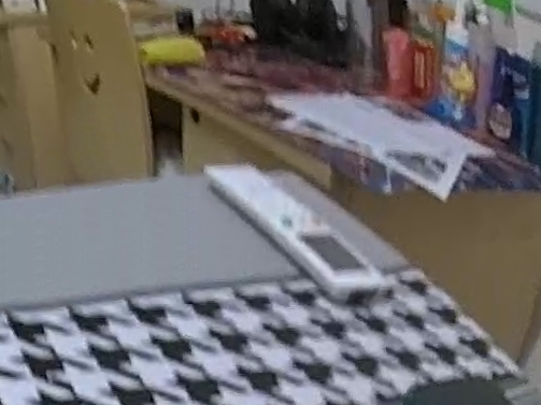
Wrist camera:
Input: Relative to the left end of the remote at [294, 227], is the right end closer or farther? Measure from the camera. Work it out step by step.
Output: Ends: right [373, 299]; left [209, 161]
Axis, left to right (right, down, forward): (0.53, 0.38, -0.75)
Result: Closer
